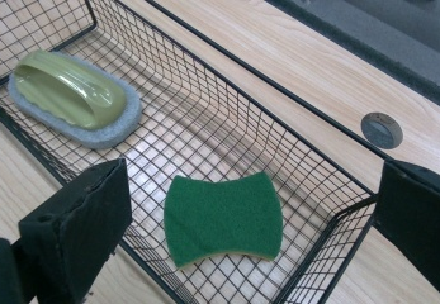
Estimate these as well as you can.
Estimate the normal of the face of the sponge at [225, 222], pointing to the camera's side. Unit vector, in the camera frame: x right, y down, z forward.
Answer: (0.06, -0.42, -0.91)
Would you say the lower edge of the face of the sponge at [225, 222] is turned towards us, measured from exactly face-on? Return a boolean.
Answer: True
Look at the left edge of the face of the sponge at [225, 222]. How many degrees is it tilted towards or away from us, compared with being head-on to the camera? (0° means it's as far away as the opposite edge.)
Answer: Towards us by 4°.
